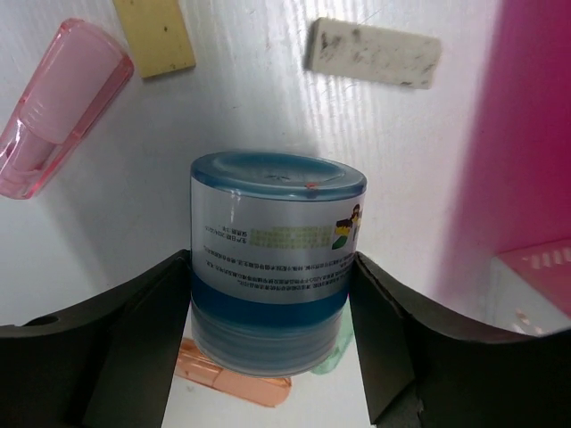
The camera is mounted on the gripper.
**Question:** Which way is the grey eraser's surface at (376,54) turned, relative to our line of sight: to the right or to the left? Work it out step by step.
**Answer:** Normal (right, down, forward): (0.10, 0.43, -0.90)
Result: to the right

